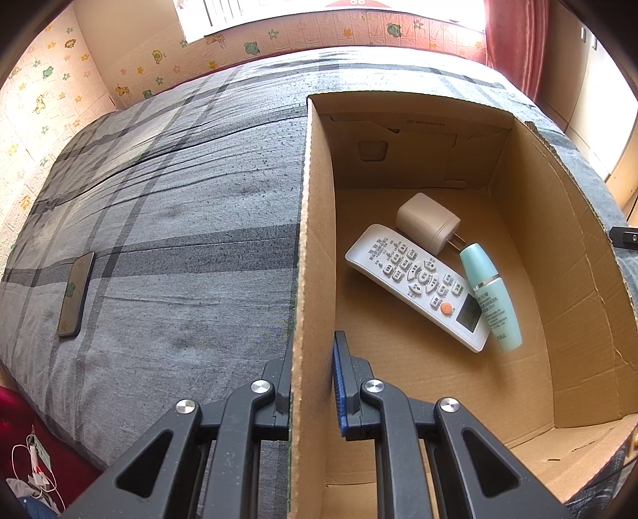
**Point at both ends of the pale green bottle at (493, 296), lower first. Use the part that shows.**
(514, 349) and (466, 246)

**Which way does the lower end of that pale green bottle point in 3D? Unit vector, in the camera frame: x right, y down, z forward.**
(0.35, 0.85, -0.39)

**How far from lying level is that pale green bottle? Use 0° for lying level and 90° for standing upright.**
9 degrees

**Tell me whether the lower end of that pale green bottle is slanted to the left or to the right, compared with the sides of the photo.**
to the right

